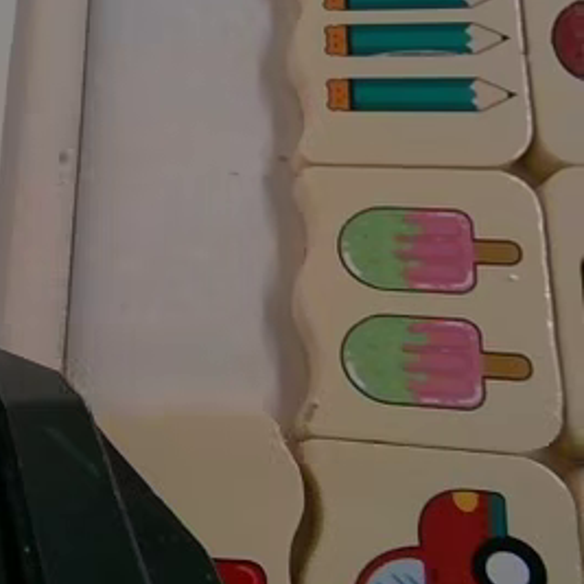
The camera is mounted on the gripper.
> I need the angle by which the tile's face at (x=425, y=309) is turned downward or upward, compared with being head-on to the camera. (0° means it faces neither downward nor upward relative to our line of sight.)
up by 18 deg
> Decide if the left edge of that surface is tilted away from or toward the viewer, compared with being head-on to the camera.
toward
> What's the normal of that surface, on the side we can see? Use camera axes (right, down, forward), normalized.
(0.19, -0.32, -0.93)
